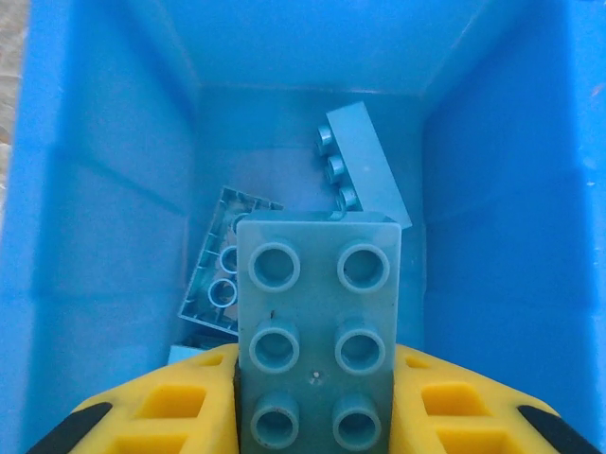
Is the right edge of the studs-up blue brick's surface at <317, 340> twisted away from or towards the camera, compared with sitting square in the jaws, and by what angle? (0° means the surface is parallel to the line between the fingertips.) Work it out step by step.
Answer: Normal (right, down, forward): x=-0.03, y=0.11, z=-0.99
Line between the fingertips: x=1.00, y=0.00, z=-0.03
Result: 0°.
